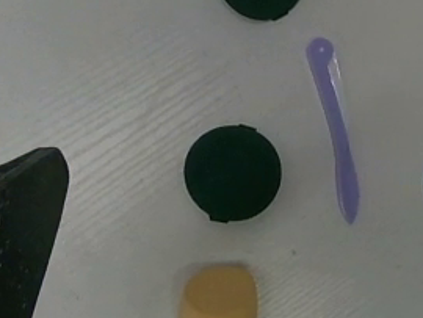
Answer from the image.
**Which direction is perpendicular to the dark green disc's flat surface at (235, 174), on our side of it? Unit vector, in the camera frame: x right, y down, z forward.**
x=-0.05, y=-0.03, z=-1.00

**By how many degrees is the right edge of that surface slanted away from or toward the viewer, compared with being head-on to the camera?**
1 deg toward

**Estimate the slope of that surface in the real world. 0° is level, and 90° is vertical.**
4 deg

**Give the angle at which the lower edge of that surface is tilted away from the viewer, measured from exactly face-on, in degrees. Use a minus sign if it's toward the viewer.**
0

